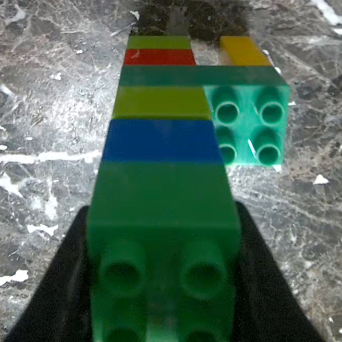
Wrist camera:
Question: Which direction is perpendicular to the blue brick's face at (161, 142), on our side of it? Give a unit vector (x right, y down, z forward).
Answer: (0.03, -0.76, -0.64)

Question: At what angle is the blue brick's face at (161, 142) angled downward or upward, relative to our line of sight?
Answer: 54 degrees up

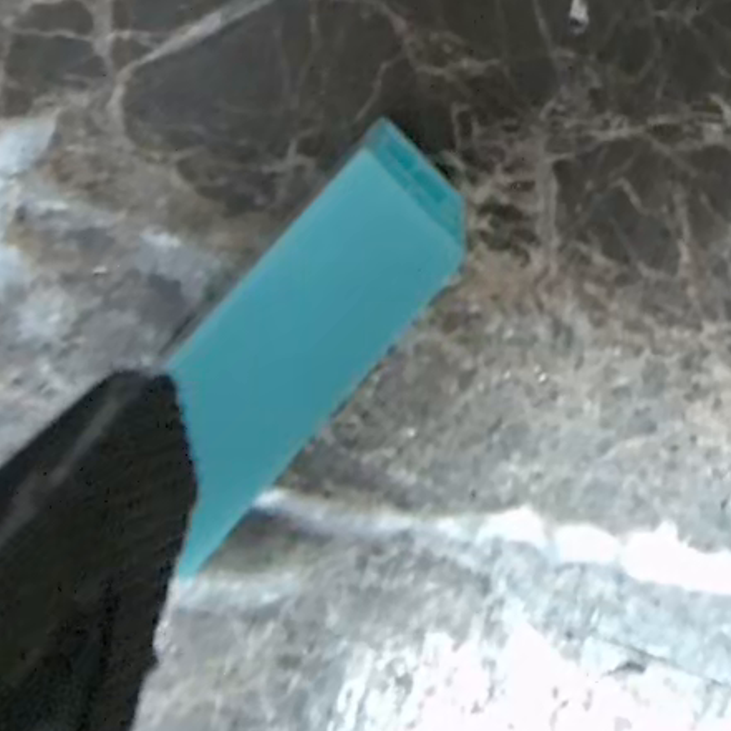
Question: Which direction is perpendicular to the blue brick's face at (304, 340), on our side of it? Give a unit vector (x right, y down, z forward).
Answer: (-0.05, 0.27, -0.96)

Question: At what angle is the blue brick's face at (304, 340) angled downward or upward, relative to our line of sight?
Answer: 15 degrees down

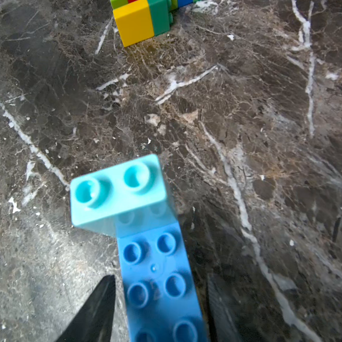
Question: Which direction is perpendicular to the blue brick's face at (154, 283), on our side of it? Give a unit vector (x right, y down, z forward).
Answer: (-0.07, -0.40, -0.91)

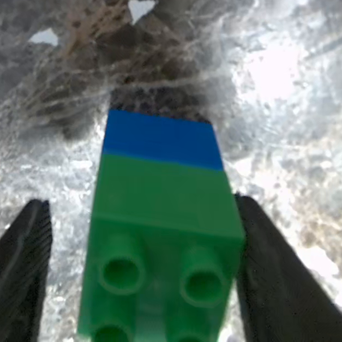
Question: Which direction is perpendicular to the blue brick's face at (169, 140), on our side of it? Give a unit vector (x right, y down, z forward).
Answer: (0.17, -0.77, -0.62)

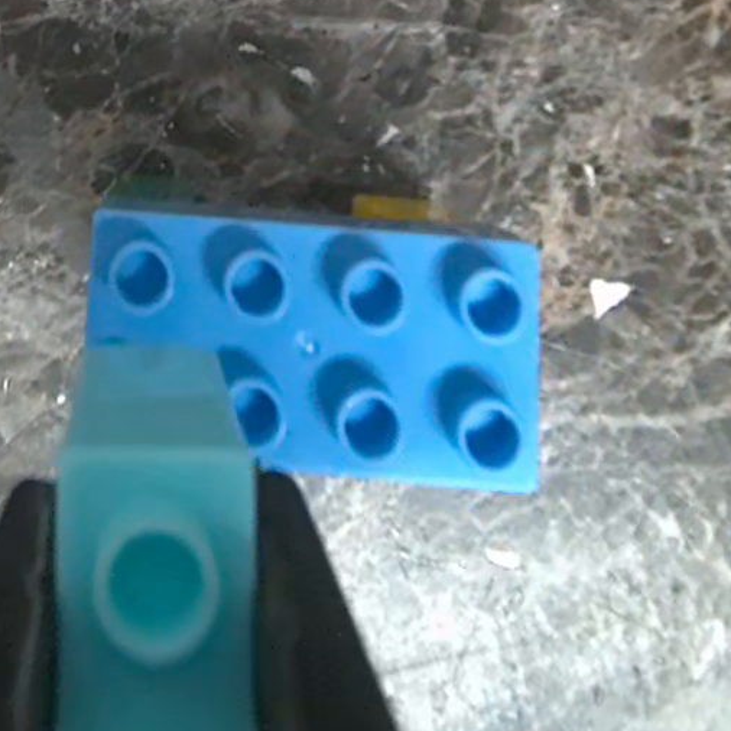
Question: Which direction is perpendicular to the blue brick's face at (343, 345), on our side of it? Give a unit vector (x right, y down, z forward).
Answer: (0.18, 0.20, -0.96)

